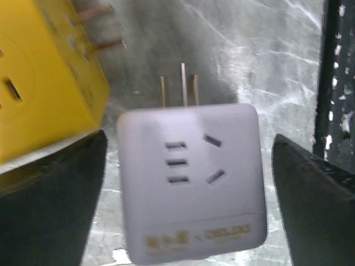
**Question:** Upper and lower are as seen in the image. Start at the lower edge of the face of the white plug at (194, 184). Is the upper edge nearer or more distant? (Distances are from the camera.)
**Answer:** nearer

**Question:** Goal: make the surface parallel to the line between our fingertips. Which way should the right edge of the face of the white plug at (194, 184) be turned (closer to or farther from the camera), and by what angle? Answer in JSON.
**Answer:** {"turn": "closer", "degrees": 8}

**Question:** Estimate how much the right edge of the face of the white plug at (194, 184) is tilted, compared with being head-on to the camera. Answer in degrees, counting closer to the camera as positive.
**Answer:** -7

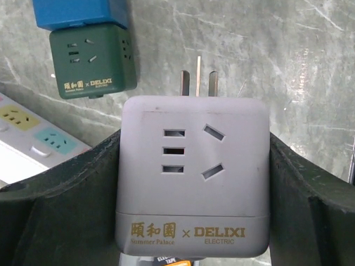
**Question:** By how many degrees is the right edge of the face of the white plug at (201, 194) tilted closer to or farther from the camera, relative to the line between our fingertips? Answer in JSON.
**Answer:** {"direction": "farther", "degrees": 2}

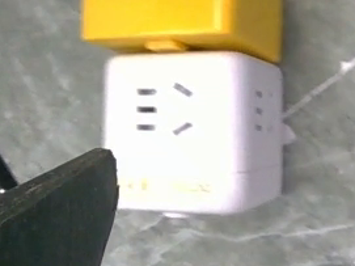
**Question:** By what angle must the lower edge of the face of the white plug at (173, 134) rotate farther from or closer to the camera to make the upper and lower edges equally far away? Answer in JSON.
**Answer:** {"turn": "closer", "degrees": 1}

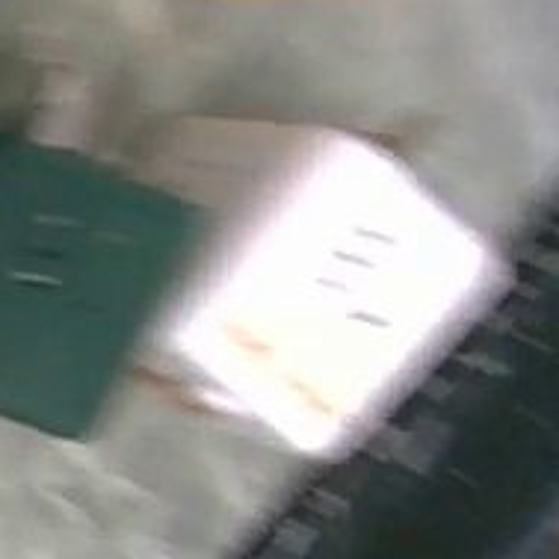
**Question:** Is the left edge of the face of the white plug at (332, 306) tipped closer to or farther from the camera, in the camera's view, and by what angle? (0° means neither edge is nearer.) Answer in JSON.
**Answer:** {"direction": "closer", "degrees": 43}

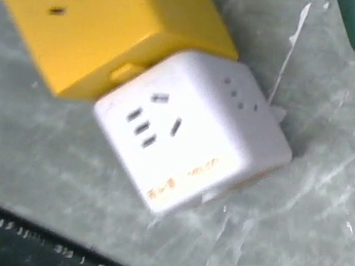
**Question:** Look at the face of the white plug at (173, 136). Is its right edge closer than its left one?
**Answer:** yes

